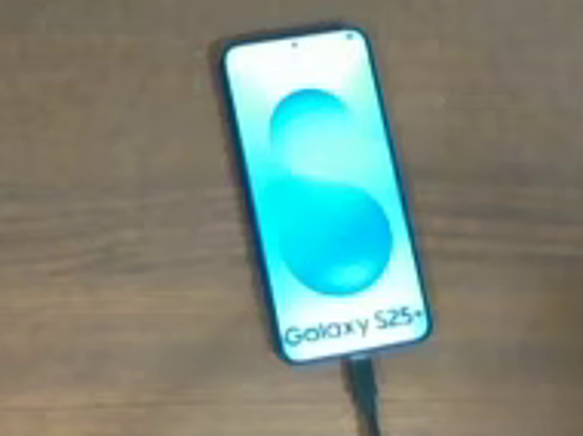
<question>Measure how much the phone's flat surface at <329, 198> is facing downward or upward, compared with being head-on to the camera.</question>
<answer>12 degrees up.</answer>
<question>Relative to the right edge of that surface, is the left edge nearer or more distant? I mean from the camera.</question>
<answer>Nearer.</answer>
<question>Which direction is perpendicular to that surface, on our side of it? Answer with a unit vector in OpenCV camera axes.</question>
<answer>x=0.24, y=-0.18, z=-0.95</answer>
